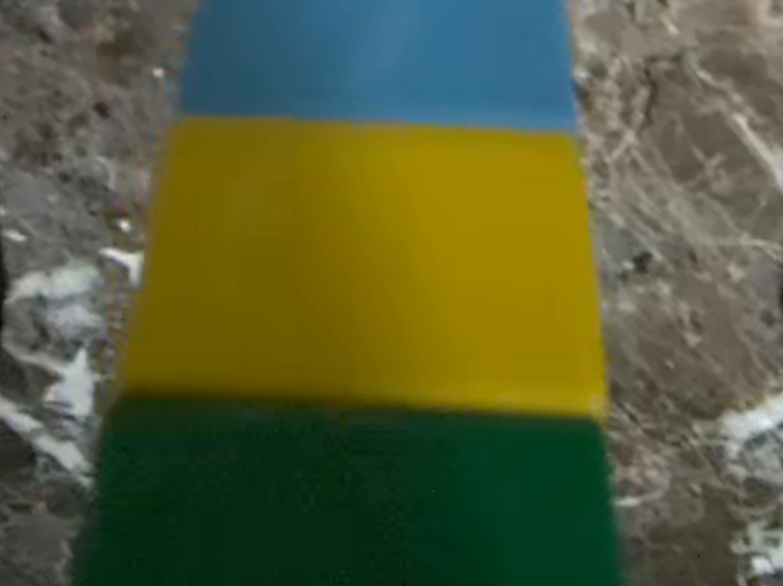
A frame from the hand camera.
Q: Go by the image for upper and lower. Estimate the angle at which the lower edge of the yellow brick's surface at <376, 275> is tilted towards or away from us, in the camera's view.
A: Towards us by 27°.
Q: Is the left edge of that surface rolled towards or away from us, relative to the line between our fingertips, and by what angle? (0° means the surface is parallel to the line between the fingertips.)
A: Away from us by 1°.
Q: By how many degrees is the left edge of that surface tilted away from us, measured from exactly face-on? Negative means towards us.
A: 1
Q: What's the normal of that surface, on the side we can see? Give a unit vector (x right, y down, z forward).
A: [-0.01, -0.44, -0.90]
